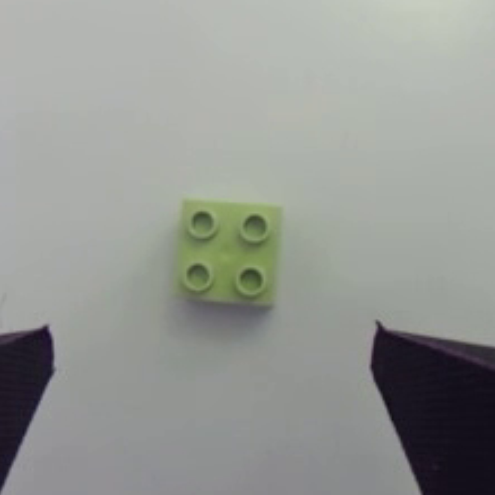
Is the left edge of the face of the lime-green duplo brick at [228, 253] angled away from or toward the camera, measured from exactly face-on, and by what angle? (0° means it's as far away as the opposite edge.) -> Away by 5°
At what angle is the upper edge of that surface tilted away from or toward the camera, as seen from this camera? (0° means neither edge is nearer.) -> Toward by 2°
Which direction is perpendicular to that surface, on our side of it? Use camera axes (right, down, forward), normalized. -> [-0.05, 0.02, -1.00]
